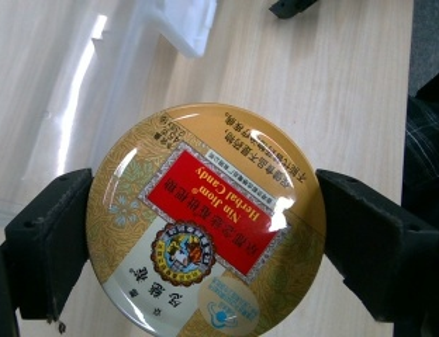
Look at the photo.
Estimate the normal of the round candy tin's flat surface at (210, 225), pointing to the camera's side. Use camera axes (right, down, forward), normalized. (0.18, -0.07, -0.98)
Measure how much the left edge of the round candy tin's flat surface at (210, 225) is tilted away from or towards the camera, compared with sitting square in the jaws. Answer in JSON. {"direction": "towards", "degrees": 2}
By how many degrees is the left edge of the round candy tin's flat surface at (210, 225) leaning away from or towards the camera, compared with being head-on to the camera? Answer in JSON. {"direction": "towards", "degrees": 9}
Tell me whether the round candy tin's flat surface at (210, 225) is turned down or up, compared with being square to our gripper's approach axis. up
